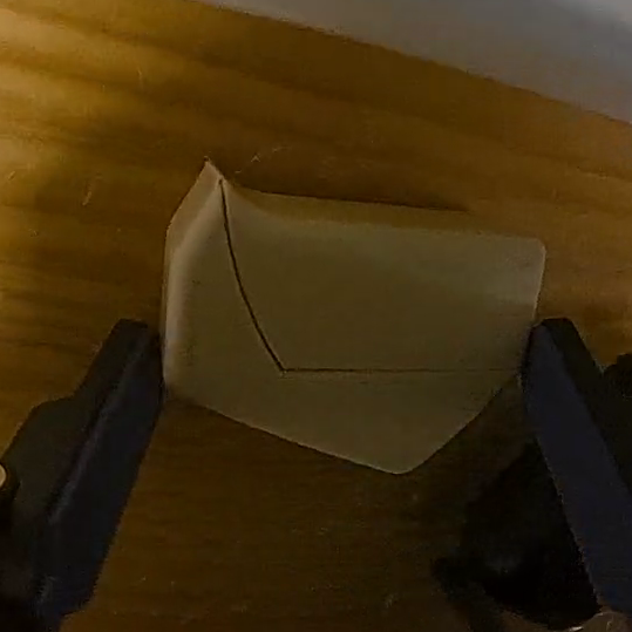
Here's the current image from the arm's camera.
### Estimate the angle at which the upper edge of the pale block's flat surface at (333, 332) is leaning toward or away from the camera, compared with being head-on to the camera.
toward by 29 deg

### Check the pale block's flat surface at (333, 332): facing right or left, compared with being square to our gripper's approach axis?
right

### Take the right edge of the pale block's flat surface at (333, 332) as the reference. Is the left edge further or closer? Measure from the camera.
closer

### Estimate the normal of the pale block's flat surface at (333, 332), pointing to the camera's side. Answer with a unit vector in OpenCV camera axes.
x=0.16, y=0.46, z=-0.87

